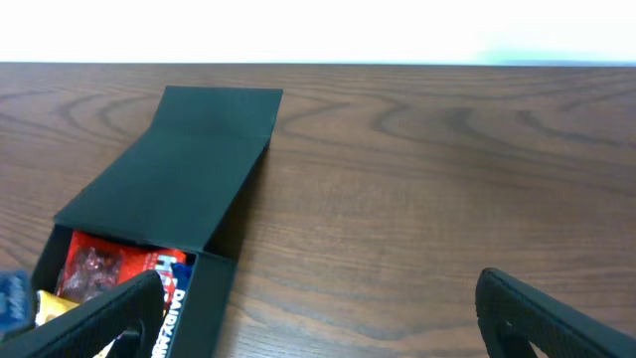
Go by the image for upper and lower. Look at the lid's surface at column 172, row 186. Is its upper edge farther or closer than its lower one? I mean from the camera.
Farther.
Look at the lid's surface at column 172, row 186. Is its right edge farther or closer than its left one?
Closer.
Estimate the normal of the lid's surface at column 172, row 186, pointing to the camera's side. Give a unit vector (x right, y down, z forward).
x=-0.10, y=-0.72, z=-0.68
